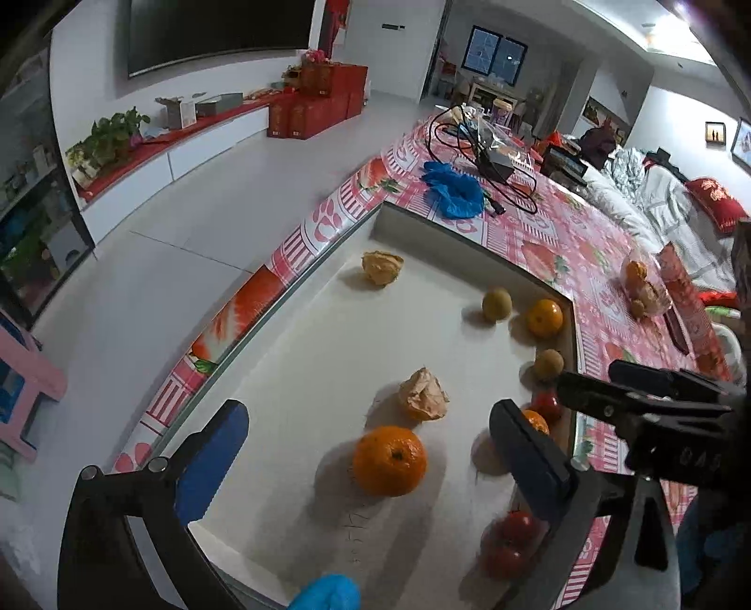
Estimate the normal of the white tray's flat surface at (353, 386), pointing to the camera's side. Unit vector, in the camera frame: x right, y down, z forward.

(0.19, -0.63, -0.75)

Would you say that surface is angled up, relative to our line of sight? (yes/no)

yes

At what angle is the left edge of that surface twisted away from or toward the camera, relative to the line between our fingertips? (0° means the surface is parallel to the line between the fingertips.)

9 degrees toward

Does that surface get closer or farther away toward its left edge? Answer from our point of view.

closer

